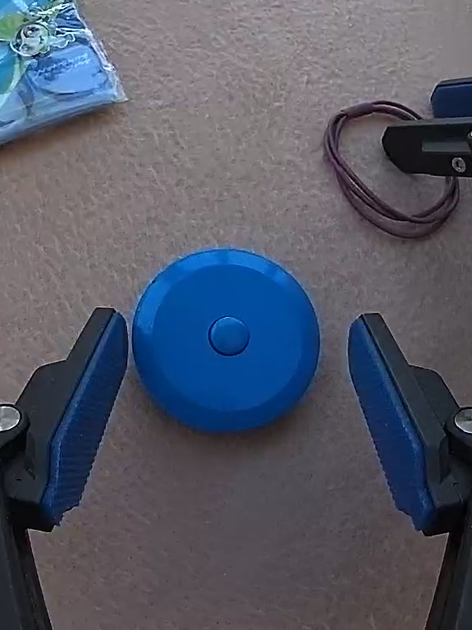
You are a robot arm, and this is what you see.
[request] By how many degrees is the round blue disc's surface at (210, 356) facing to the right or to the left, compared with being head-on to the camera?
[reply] 3 degrees to the right
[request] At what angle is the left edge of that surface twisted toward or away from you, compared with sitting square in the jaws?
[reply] 5 degrees toward me
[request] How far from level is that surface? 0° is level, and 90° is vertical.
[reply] 7 degrees
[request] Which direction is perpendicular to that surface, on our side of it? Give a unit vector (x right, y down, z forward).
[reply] (0.10, -0.11, -0.99)
